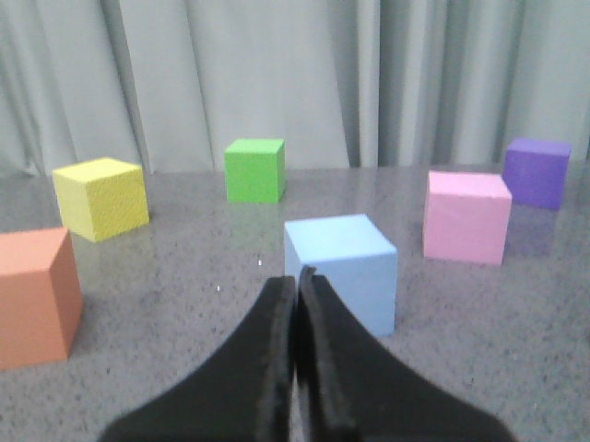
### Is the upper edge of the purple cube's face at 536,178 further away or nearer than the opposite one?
nearer

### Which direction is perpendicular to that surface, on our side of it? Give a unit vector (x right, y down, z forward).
(-0.54, 0.34, -0.77)

